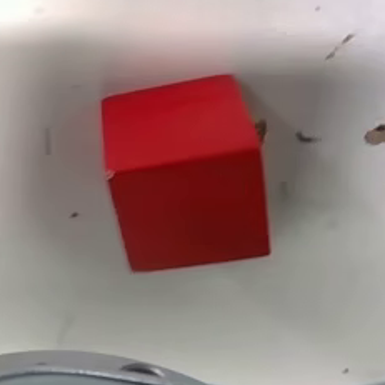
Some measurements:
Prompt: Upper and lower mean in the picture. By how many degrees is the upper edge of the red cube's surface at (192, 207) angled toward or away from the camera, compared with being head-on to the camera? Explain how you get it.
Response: Normal (right, down, forward): (0.16, 0.61, -0.78)
Result: 39° toward the camera

